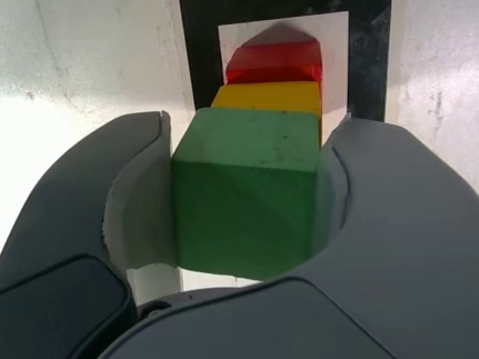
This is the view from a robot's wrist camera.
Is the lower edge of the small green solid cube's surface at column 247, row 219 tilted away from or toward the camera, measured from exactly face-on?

Away

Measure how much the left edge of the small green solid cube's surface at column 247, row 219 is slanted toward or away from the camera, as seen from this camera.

7° away

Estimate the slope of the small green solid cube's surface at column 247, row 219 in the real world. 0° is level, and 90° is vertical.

8°

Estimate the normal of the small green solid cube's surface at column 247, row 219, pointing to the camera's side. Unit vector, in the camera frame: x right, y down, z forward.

x=-0.11, y=0.38, z=-0.92

